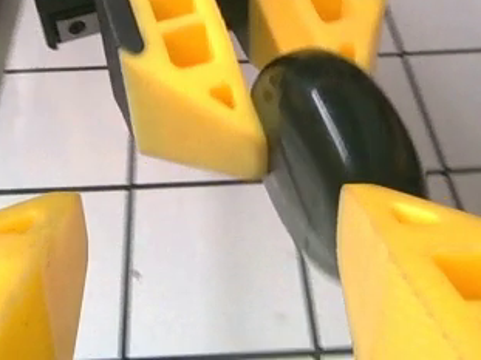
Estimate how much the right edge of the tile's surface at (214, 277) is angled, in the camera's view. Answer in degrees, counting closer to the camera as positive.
0
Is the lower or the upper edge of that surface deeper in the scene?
The upper edge
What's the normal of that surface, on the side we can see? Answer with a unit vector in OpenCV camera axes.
(0.03, -0.51, -0.86)
